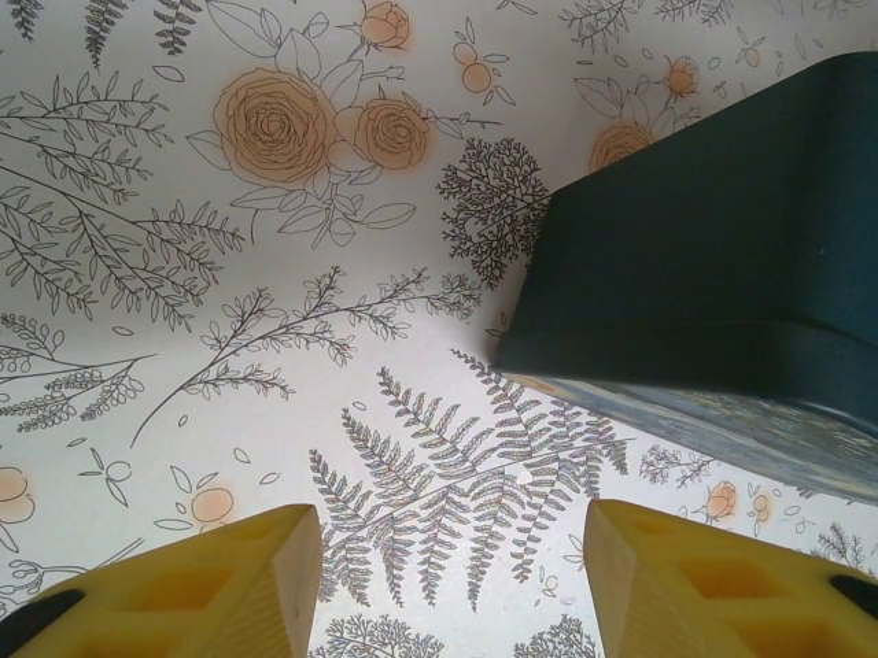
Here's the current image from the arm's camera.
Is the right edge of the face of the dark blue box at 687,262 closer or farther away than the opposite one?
Closer
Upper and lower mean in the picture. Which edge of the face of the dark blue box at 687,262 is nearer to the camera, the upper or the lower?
The lower edge
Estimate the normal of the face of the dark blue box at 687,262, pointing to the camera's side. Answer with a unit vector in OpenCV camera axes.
[-0.88, -0.36, -0.30]
